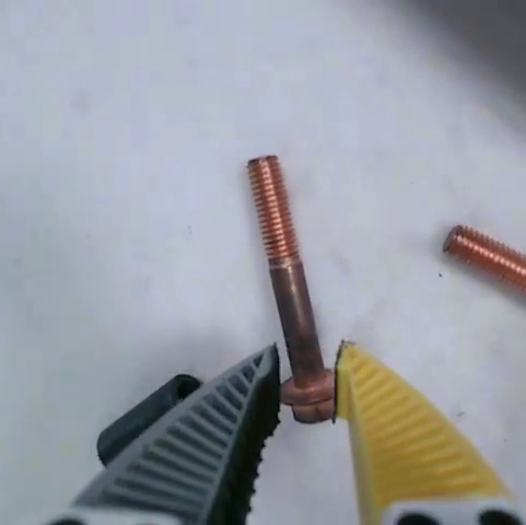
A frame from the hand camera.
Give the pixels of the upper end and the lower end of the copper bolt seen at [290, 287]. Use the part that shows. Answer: [261, 157] and [319, 421]
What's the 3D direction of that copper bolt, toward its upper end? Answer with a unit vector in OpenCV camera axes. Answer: [-0.22, -0.96, -0.16]
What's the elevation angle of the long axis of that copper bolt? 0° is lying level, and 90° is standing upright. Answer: 6°
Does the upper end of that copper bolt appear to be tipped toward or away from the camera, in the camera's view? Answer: toward
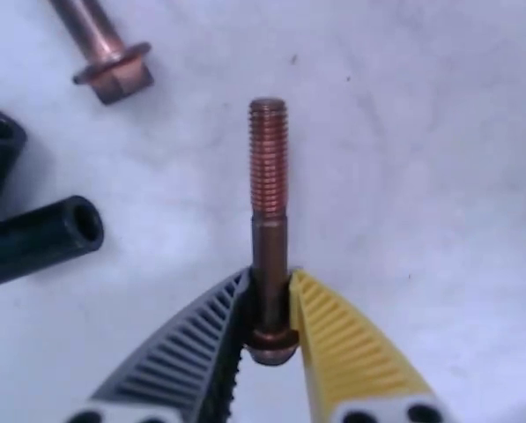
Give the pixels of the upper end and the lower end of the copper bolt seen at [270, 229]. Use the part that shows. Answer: [269, 98] and [270, 365]
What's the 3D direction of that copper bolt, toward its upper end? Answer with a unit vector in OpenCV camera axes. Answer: [-0.01, -0.95, -0.31]
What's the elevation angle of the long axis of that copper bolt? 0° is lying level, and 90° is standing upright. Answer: 10°
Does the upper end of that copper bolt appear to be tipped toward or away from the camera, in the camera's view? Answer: toward
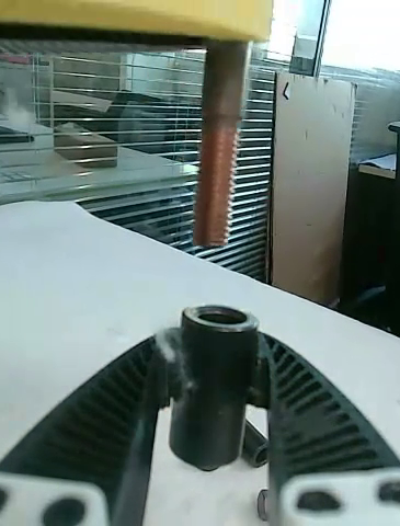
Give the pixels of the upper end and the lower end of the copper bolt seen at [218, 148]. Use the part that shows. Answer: [230, 41] and [208, 246]
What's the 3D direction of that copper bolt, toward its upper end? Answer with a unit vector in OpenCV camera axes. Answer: [0.10, -0.97, -0.21]
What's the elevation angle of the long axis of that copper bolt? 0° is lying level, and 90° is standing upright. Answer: 80°
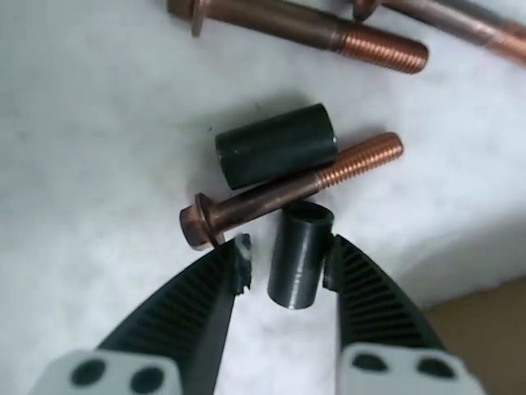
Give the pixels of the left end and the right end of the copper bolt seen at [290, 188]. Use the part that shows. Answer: [183, 233] and [401, 141]
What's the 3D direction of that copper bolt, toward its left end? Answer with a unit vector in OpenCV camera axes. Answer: [-0.92, 0.39, 0.09]
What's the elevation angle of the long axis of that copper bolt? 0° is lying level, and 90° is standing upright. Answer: 1°
